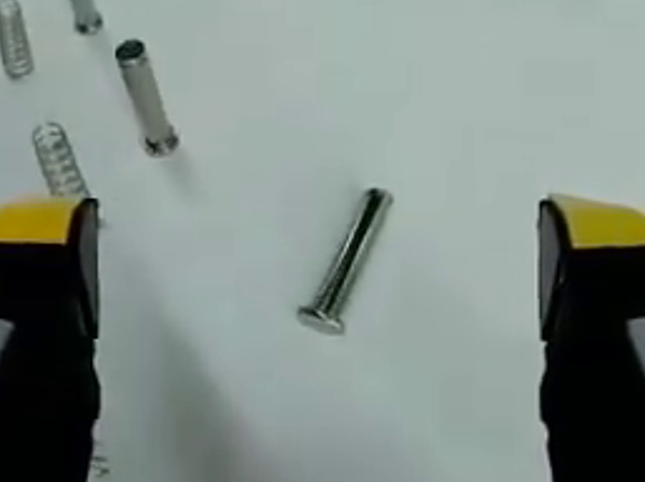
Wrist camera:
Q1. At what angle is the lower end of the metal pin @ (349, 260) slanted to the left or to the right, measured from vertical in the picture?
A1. 25° left

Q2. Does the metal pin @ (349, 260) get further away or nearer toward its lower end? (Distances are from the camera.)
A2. Nearer

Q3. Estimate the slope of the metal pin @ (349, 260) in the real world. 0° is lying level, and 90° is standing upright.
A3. 2°

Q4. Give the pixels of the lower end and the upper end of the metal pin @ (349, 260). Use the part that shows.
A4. (316, 329) and (380, 188)

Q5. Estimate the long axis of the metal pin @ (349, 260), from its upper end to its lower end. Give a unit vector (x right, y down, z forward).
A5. (-0.39, 0.83, -0.40)

